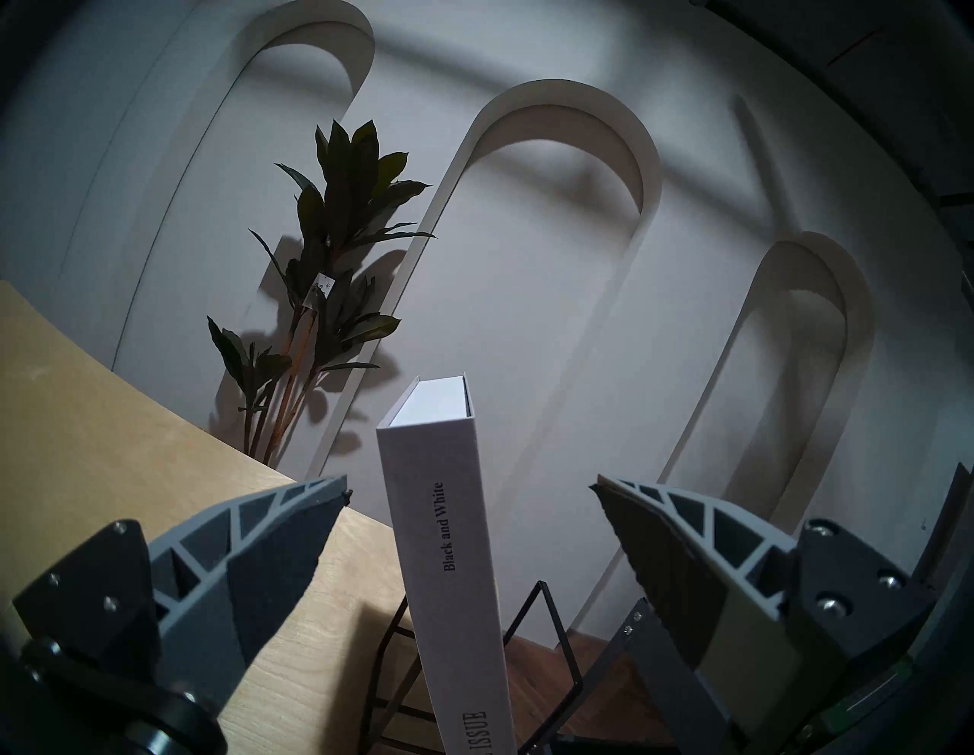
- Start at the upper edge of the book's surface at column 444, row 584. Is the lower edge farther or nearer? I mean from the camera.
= farther
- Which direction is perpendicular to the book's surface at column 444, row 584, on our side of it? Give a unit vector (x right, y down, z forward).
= (0.06, 0.12, -0.99)
